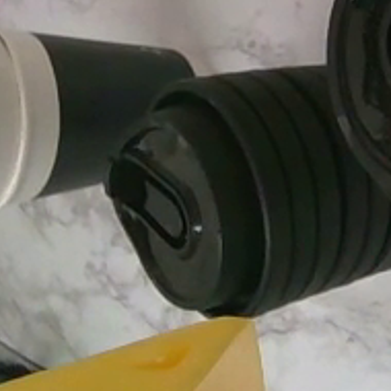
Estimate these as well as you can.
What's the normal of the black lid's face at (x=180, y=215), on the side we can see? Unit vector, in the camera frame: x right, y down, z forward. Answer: (-0.84, 0.26, -0.48)
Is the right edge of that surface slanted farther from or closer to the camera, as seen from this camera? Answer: closer
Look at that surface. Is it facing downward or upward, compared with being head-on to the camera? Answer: down
